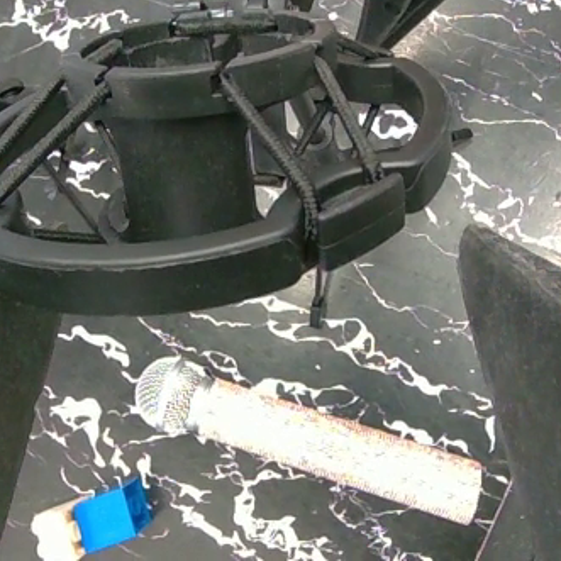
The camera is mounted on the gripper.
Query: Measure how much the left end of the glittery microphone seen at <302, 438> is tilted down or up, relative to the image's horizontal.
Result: 18 deg up
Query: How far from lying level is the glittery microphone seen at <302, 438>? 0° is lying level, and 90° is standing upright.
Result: 2 deg
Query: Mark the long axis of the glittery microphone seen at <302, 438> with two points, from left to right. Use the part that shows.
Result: <137, 383> and <479, 497>
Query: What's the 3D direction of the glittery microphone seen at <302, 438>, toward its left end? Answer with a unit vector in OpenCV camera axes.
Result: x=-0.95, y=-0.27, z=0.13
